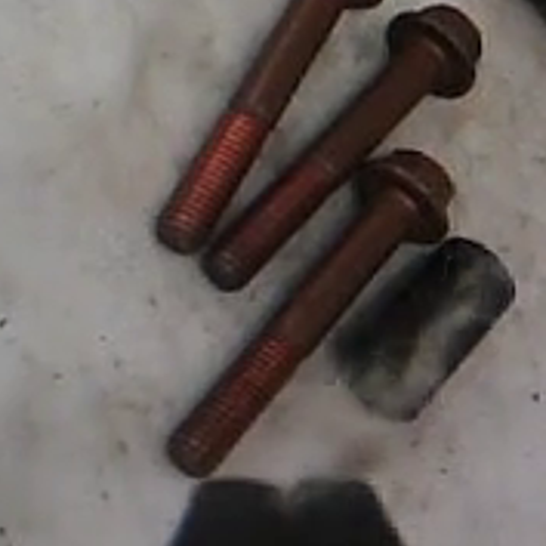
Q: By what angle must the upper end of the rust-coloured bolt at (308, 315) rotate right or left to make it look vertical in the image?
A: turn it 40° left
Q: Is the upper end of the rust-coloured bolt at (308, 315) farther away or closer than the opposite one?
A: farther away
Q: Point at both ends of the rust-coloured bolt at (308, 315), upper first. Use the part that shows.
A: (434, 163) and (179, 469)
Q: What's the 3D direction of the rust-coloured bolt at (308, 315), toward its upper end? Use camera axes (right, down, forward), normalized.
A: x=0.60, y=-0.69, z=0.40
